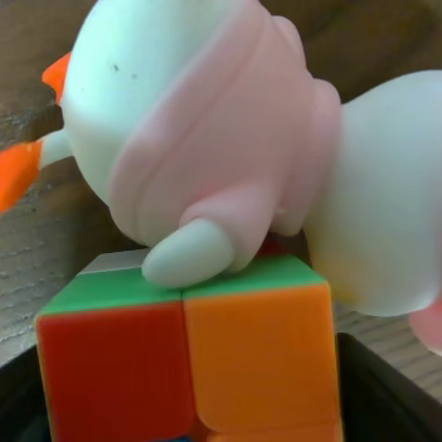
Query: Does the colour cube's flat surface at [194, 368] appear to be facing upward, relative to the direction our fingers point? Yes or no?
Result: yes
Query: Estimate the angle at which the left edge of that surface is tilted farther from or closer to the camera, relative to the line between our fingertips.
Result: 0°
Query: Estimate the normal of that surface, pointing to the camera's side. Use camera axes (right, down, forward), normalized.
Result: (0.04, 0.05, -1.00)
